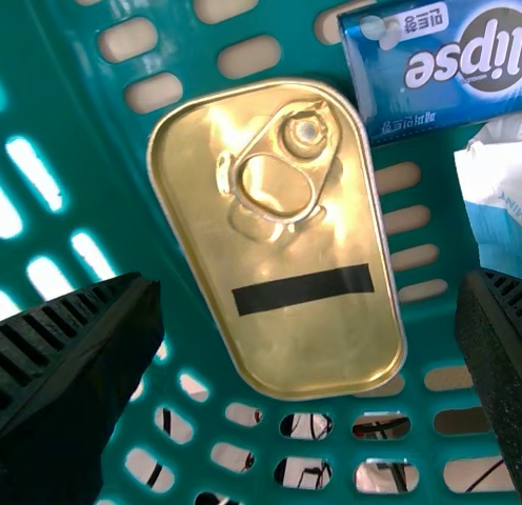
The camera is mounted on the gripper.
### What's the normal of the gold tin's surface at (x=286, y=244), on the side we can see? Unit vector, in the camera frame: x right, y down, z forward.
(-0.19, 0.47, -0.86)

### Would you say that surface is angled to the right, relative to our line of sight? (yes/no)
no

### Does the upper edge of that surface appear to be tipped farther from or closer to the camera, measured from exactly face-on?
closer

